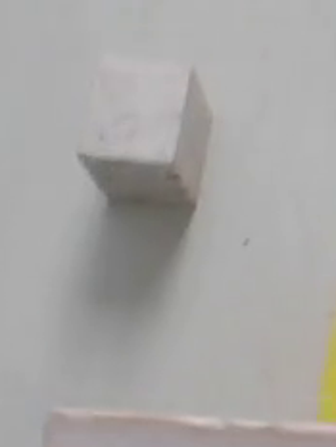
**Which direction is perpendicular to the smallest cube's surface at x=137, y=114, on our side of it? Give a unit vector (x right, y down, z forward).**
(-0.25, -0.39, -0.88)

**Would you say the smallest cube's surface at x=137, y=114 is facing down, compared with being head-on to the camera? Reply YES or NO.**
NO

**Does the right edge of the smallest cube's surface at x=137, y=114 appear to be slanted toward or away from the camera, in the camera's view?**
Toward the camera.

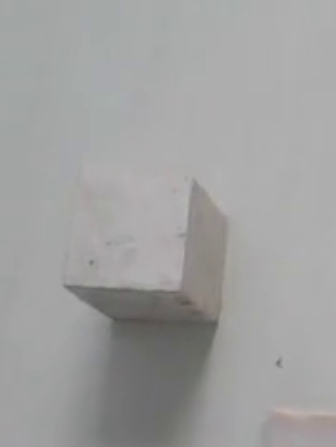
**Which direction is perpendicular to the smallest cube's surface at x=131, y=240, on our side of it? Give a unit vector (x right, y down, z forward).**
(-0.33, -0.37, -0.87)

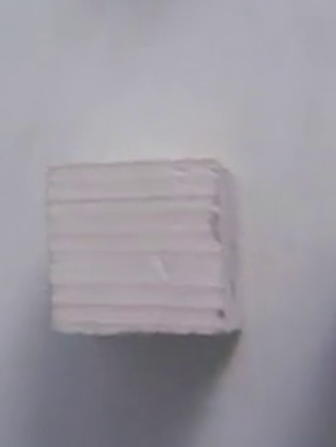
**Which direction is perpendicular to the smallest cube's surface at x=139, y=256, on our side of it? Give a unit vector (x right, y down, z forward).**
(-0.21, -0.09, -0.97)

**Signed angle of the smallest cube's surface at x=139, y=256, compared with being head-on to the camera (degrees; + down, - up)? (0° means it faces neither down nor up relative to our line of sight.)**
-4

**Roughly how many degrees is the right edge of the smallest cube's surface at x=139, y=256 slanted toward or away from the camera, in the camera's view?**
Toward the camera by 14°.

